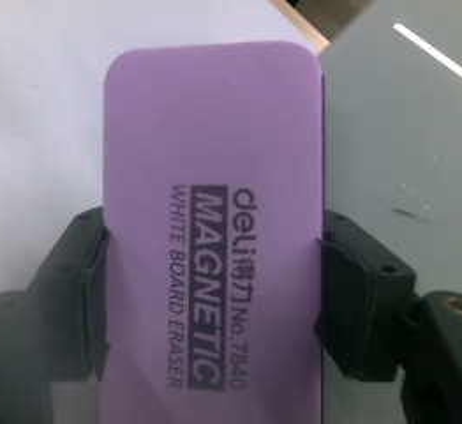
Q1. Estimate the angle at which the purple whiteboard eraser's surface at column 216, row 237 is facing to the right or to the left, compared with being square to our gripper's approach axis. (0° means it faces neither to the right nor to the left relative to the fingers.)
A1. To the left by 8 degrees.

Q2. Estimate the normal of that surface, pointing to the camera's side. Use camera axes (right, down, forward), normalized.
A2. x=0.03, y=-0.04, z=-1.00

